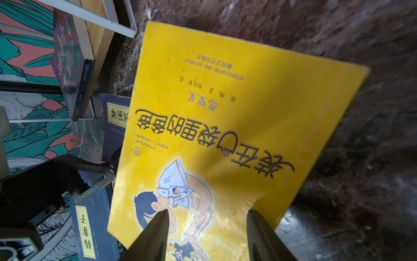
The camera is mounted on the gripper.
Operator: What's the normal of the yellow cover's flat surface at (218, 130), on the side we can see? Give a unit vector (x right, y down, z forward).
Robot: (-0.43, 0.11, -0.90)
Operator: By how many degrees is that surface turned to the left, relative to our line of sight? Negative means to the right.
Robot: 22
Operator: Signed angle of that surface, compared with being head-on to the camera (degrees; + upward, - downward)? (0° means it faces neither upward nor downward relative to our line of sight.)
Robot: -7
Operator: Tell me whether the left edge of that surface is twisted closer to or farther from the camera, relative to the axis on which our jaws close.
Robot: farther from the camera
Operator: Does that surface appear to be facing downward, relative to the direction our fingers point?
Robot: nope
